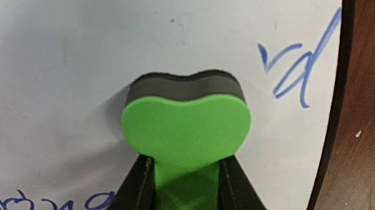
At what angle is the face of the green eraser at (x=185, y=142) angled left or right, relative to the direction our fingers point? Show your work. Normal (right, down, forward): [0.00, 0.50, -0.87]
Fingers: [0.00, -0.67, 0.74]
Result: 0°
